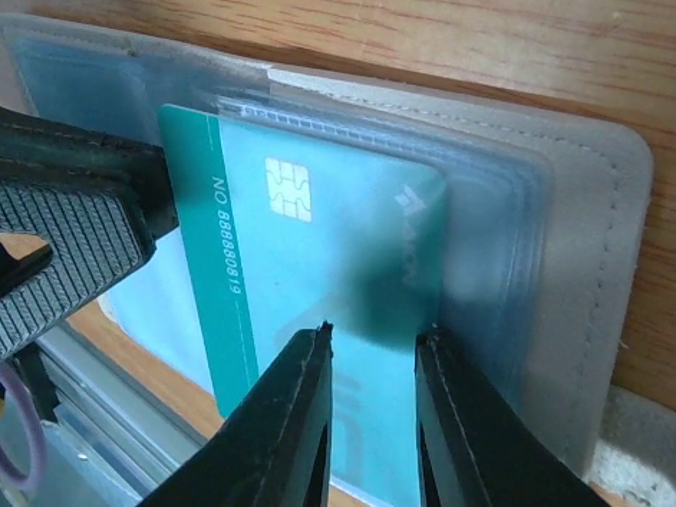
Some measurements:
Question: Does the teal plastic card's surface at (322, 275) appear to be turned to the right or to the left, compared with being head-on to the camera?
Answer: left

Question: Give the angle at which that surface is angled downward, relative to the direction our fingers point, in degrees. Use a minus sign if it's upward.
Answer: 2

